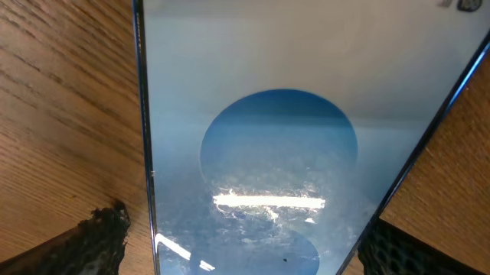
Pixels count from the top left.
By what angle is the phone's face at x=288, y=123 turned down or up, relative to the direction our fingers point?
3° down.
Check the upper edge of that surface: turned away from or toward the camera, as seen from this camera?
Toward.
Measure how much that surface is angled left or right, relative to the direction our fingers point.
1° left.
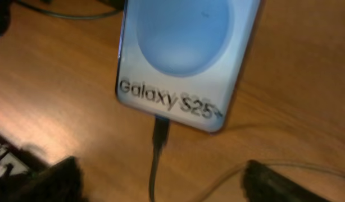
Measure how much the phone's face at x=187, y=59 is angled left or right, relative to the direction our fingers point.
18° left.
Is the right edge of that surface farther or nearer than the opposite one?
Nearer.
